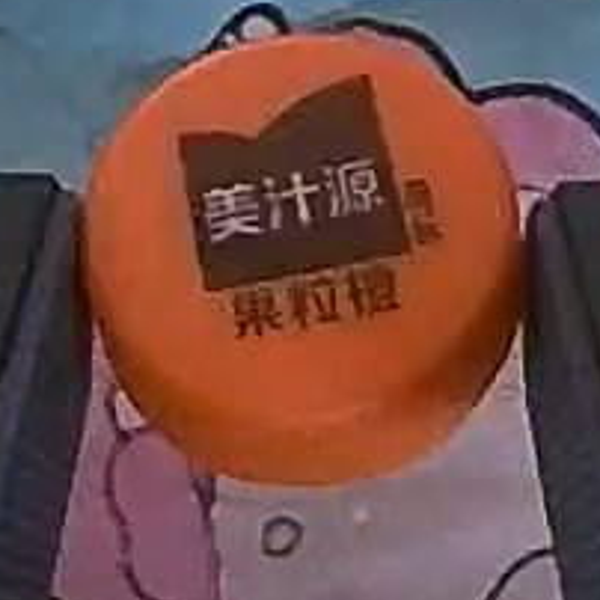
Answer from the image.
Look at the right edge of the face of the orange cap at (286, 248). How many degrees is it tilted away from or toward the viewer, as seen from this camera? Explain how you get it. Normal (right, down, forward): [-0.08, -0.37, -0.92]
Result: 6° toward.
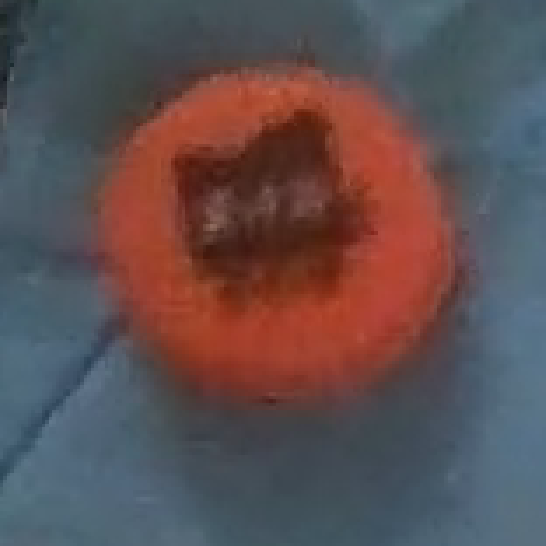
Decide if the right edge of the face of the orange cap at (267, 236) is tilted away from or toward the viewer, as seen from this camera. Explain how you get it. Normal (right, down, forward): [-0.15, -0.21, -0.97]
Result: Toward.
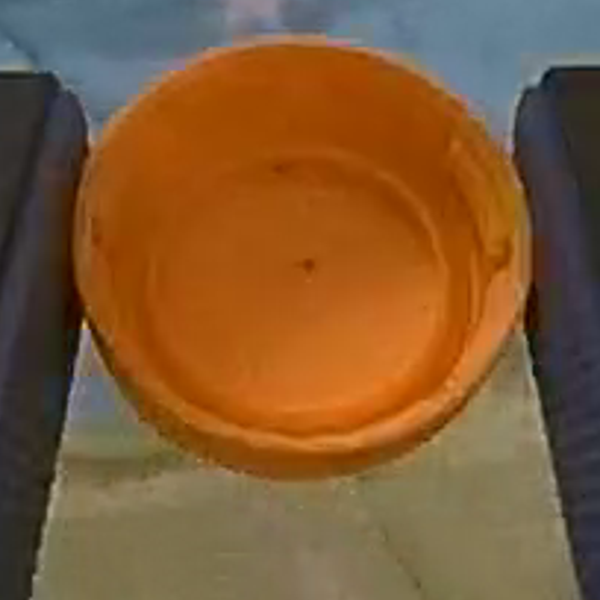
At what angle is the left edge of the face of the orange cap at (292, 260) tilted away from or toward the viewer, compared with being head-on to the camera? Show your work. Normal (right, down, forward): [0.08, -0.10, -0.99]
Result: 4° toward.
